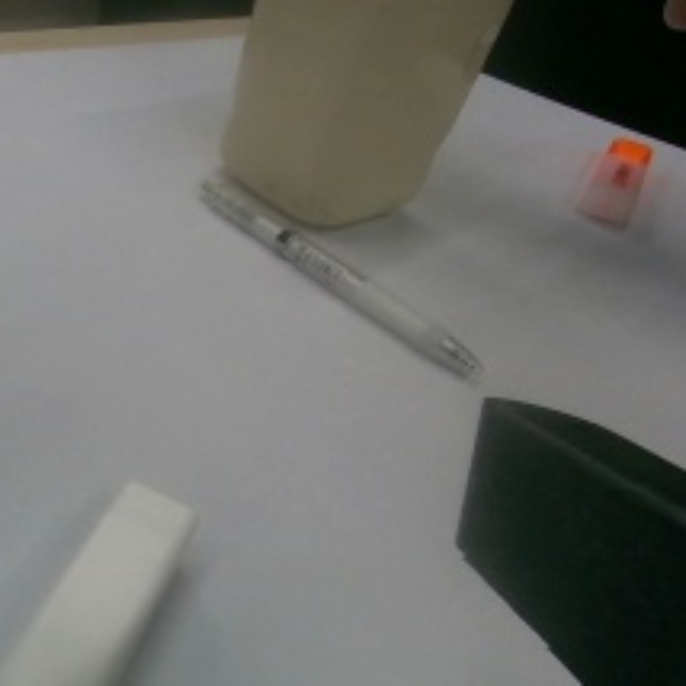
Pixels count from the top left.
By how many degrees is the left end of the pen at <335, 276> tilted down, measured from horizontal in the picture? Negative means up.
-34

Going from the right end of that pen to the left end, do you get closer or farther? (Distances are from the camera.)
farther

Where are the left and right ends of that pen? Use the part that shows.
<201, 186> and <481, 374>

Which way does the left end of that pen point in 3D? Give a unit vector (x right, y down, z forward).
[-0.74, -0.58, 0.35]

